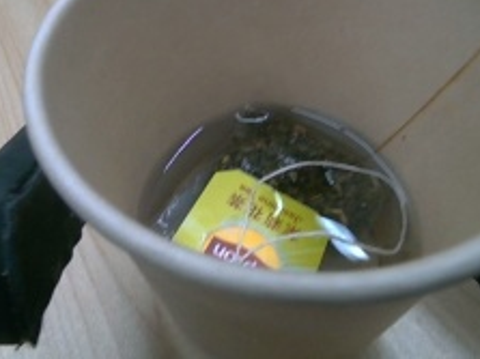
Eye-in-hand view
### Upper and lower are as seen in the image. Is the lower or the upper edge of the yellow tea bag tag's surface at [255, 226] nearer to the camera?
Lower.

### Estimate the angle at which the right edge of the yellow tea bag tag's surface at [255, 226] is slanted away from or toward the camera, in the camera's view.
Toward by 1 deg.

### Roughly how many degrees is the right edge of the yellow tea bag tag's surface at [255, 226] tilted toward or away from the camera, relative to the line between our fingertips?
Toward by 6 deg.

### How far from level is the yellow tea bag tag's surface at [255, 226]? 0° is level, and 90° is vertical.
9 deg.

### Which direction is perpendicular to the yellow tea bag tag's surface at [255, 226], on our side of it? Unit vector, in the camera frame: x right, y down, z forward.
(-0.04, -0.42, -0.91)

